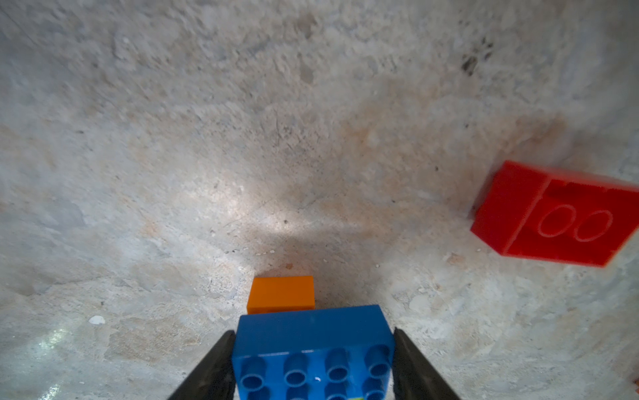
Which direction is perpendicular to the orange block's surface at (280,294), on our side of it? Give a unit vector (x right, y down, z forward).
[0.03, -0.95, -0.32]
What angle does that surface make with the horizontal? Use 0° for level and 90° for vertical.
86 deg
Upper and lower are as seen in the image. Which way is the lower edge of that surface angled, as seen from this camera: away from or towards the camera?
Towards
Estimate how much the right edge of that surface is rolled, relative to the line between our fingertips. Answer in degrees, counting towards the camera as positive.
-1
